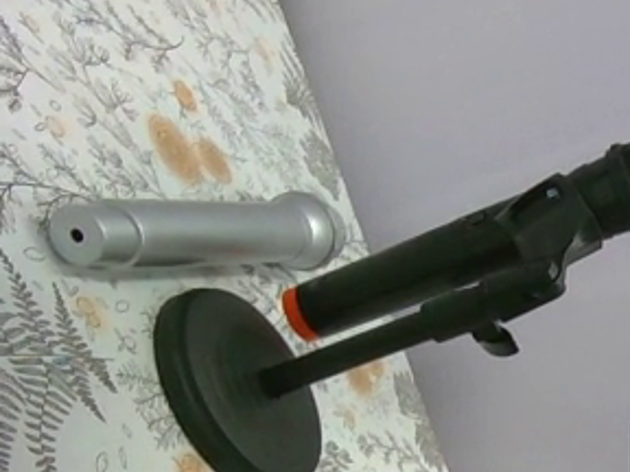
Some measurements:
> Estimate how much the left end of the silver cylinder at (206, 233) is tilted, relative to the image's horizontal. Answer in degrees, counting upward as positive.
0
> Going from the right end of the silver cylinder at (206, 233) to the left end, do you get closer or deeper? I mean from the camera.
closer
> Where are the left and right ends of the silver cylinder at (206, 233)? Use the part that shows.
(48, 234) and (344, 232)
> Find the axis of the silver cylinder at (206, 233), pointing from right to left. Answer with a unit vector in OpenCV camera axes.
x=-0.45, y=0.03, z=-0.89
